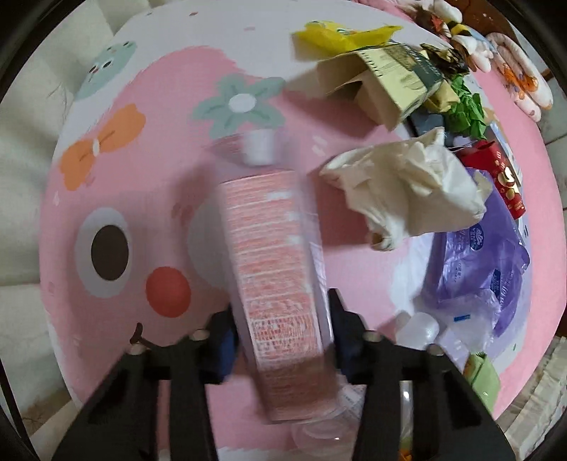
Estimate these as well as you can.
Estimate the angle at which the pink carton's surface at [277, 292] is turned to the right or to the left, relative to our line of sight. 0 deg
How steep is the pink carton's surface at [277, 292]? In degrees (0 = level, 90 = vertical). 5 deg
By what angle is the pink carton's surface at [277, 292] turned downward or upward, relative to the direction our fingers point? up by 20 deg
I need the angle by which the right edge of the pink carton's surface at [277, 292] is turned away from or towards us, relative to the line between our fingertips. 0 deg
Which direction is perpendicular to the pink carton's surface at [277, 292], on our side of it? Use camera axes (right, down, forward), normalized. (0.02, -0.12, -0.99)
